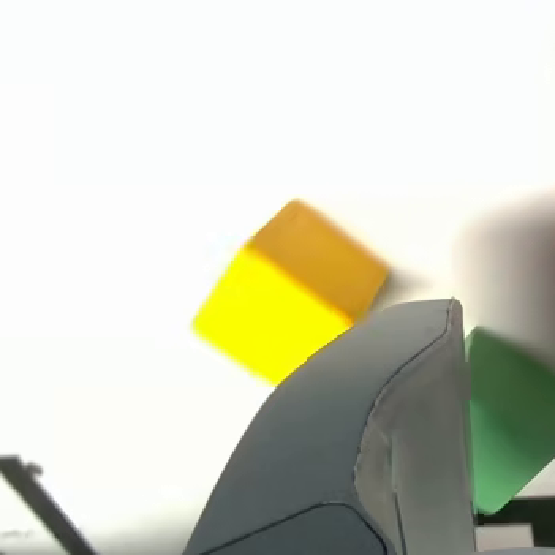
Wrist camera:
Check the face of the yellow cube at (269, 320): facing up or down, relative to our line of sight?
down

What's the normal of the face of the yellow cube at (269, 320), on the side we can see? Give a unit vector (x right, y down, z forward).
[-0.38, 0.45, -0.81]

